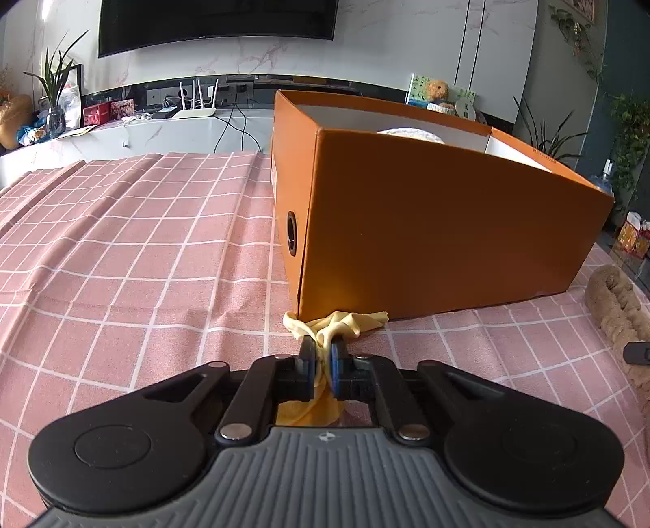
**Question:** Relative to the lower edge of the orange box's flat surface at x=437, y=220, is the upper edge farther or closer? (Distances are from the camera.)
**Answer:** Closer

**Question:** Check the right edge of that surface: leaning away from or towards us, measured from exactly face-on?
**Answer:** Away from us

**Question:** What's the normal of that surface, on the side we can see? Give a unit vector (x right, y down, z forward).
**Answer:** (0.21, 0.62, -0.76)

